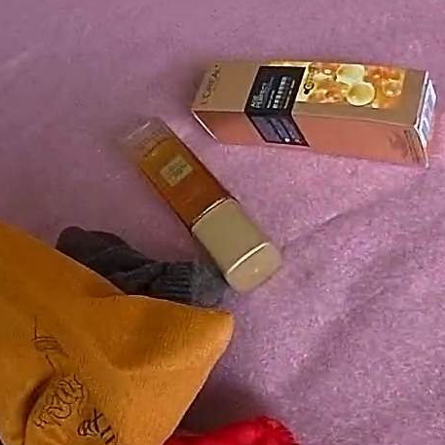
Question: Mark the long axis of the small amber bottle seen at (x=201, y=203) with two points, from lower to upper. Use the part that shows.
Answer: (x=264, y=282) and (x=135, y=127)

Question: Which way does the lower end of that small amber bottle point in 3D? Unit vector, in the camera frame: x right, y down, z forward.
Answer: (0.51, 0.64, -0.58)

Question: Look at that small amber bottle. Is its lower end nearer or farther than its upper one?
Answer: Nearer.

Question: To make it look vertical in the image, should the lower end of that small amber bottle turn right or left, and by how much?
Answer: Turn it 40° left.

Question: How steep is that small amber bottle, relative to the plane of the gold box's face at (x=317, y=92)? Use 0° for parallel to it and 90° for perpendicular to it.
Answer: 2°.

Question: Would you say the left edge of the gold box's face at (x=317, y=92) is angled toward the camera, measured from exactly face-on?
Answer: No.

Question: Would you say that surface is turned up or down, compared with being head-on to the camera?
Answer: Up.

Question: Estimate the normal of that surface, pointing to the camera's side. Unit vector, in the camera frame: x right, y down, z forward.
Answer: (-0.44, -0.41, -0.80)

